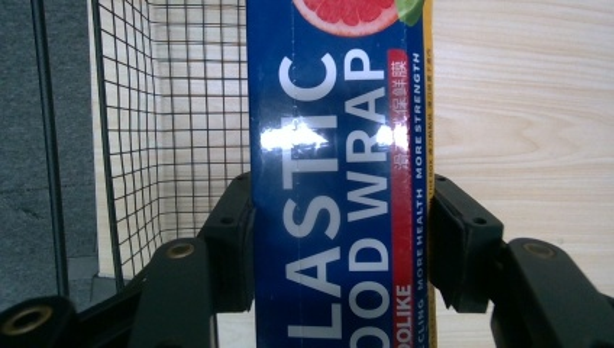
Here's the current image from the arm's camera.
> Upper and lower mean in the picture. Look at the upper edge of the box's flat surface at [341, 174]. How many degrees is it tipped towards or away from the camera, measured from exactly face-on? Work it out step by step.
Normal (right, down, forward): [-0.05, 0.05, -1.00]
Result: Towards by 3 degrees.
